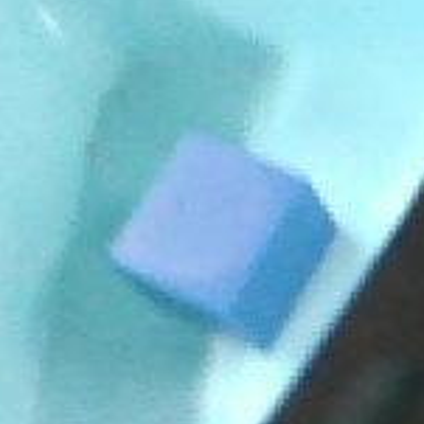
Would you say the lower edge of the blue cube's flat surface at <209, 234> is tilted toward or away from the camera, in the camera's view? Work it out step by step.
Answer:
Normal (right, down, forward): [-0.27, -0.35, -0.90]
Result: Toward
